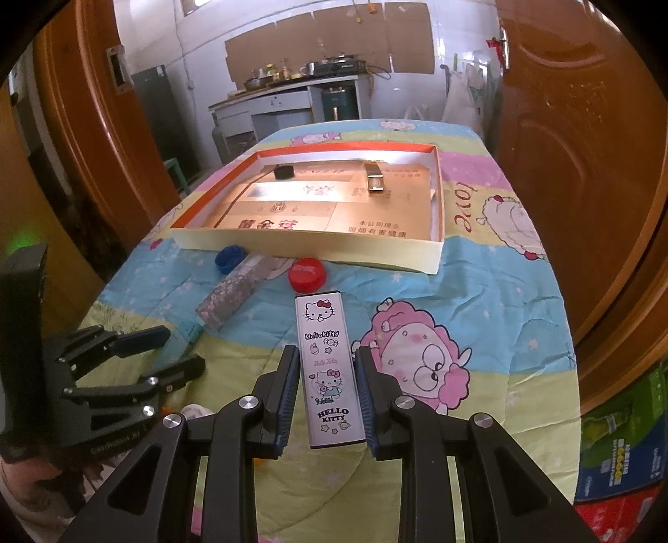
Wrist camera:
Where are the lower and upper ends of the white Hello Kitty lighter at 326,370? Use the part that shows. 337,445 and 317,293
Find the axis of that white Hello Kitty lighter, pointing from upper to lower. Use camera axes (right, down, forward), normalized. x=0.13, y=0.78, z=-0.61
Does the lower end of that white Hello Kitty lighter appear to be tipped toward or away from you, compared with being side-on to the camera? toward me
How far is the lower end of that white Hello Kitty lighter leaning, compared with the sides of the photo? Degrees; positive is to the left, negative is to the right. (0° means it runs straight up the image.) -7
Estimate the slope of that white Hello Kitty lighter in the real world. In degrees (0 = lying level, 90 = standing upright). 8°
